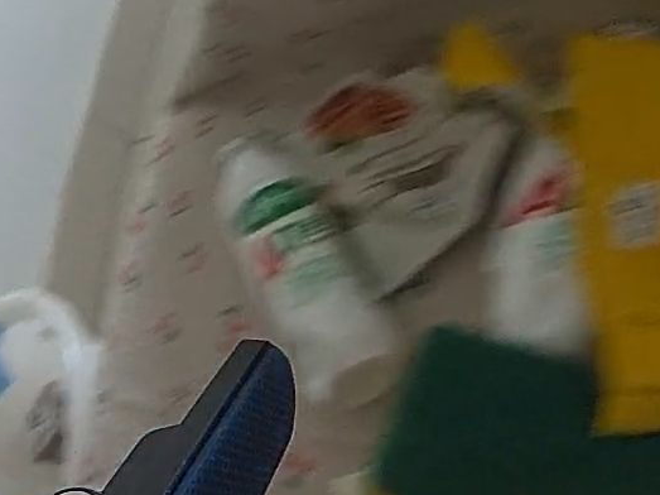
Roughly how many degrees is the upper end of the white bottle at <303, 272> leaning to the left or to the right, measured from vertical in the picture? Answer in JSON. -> {"direction": "left", "degrees": 26}
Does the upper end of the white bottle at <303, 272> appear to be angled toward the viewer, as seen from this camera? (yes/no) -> no
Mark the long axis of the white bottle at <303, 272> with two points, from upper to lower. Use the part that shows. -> <240, 138> and <371, 402>
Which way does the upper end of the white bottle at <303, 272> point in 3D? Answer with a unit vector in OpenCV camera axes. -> x=-0.39, y=-0.73, z=0.57
